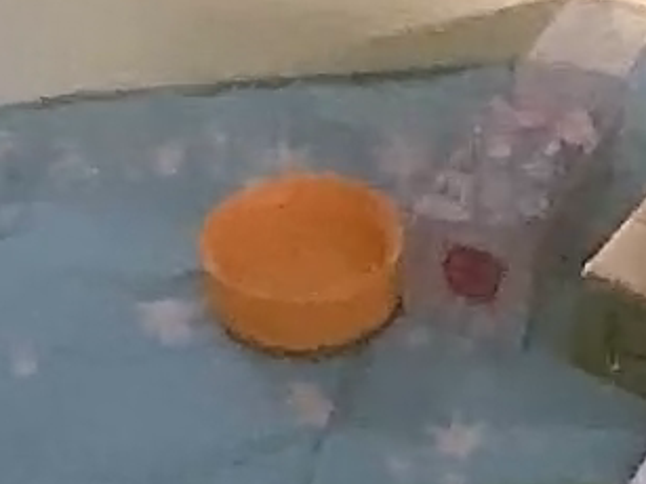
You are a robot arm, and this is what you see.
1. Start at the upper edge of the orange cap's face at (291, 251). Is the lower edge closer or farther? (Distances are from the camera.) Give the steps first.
Normal (right, down, forward): [0.00, -0.68, -0.73]
Result: Closer.
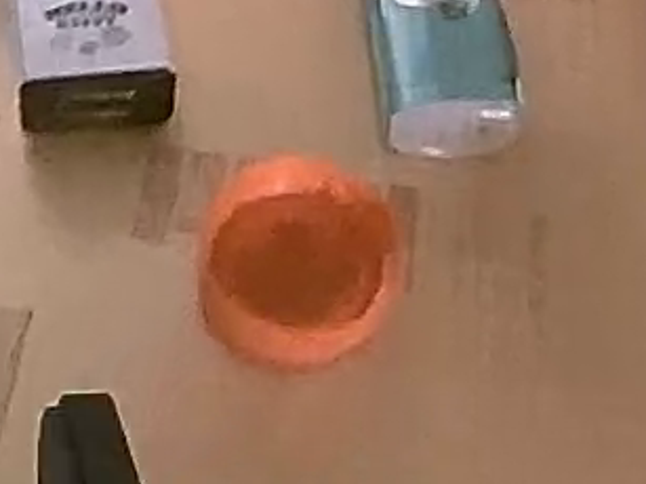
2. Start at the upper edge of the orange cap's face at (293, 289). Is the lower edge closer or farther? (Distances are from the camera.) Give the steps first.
Normal (right, down, forward): [0.04, -0.42, -0.91]
Result: Closer.
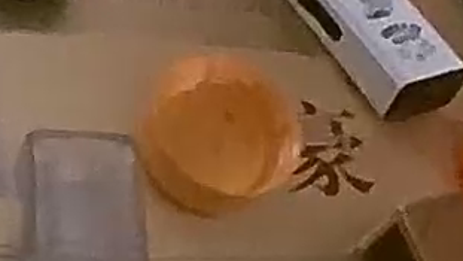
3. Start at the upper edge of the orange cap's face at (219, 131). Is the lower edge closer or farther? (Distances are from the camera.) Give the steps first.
Normal (right, down, forward): [0.37, -0.40, -0.84]
Result: Closer.
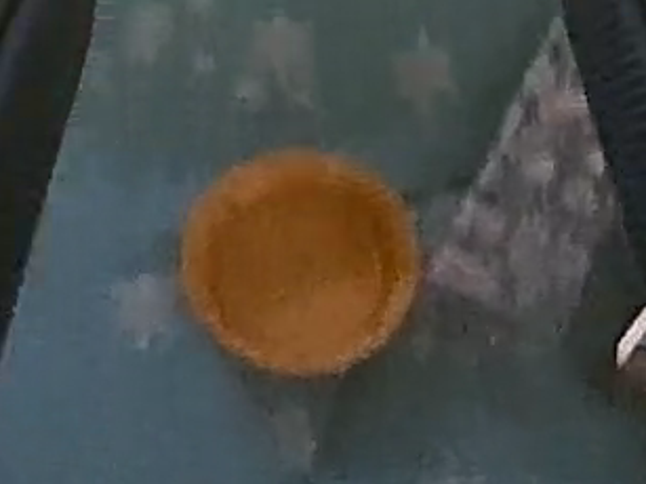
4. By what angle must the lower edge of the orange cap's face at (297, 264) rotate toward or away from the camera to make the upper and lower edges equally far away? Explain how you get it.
Normal (right, down, forward): [0.04, -0.03, -1.00]
Result: Turn it 1° away from the camera.
